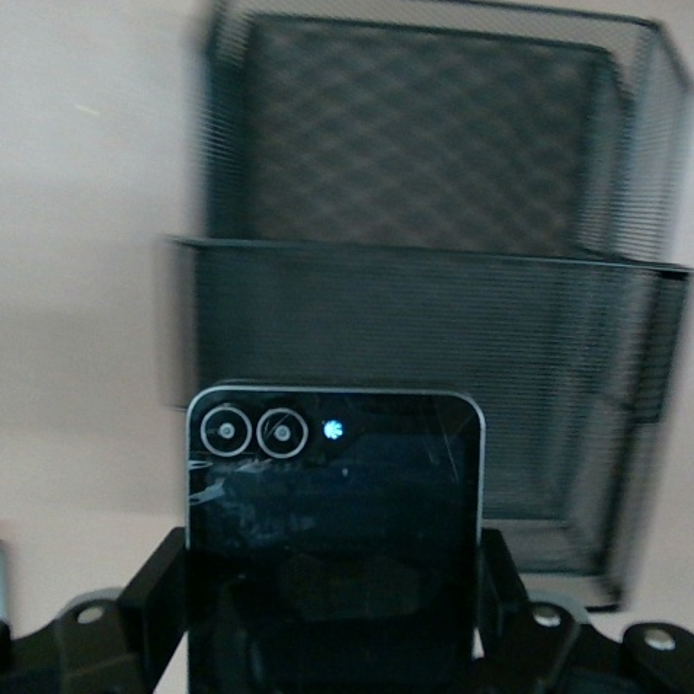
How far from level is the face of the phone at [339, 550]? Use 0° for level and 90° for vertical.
14°
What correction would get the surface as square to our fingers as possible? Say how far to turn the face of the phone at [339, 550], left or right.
turn it 1° left
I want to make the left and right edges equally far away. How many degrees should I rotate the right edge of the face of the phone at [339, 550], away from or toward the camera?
turn it 2° away from the camera
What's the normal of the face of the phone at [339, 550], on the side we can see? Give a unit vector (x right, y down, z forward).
[-0.03, 0.03, -1.00]
